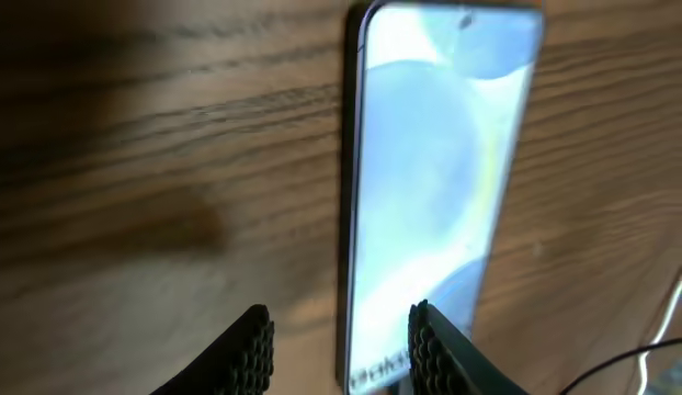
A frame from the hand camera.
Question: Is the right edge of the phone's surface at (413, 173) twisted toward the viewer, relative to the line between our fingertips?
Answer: no

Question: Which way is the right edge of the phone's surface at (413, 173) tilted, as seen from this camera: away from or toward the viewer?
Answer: away

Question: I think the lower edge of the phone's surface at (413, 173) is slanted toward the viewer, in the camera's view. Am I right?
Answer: no

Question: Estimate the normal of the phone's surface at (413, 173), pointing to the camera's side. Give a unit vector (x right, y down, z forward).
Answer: (0.48, 0.39, -0.79)

